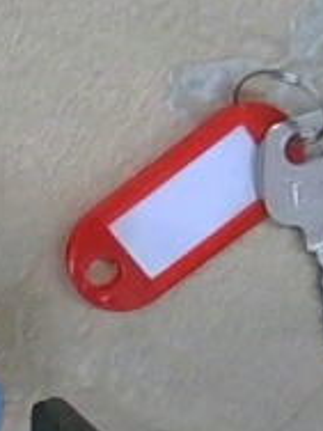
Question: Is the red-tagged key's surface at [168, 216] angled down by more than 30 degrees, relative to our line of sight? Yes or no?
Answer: no

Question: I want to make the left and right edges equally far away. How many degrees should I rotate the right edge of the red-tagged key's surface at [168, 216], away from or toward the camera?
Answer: turn it 18 degrees toward the camera

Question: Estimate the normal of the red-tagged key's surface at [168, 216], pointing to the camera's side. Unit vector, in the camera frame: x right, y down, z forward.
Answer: x=0.30, y=0.24, z=-0.92

